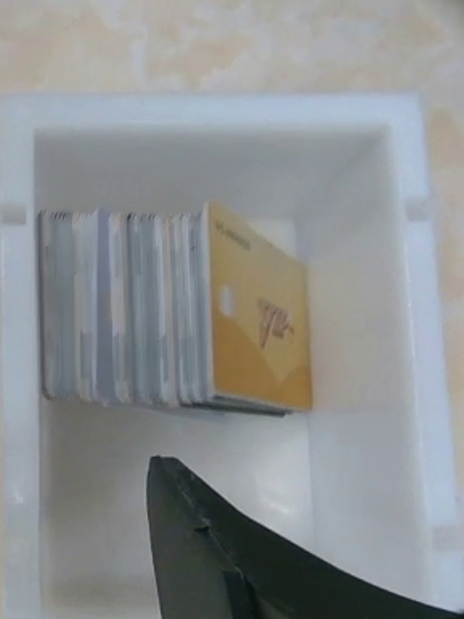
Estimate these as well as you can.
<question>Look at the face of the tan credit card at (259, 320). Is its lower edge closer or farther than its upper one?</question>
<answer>Closer</answer>
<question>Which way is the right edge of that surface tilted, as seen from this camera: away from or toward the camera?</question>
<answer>Away</answer>
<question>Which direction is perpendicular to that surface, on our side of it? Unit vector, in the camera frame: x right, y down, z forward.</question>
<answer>[0.92, -0.13, -0.38]</answer>
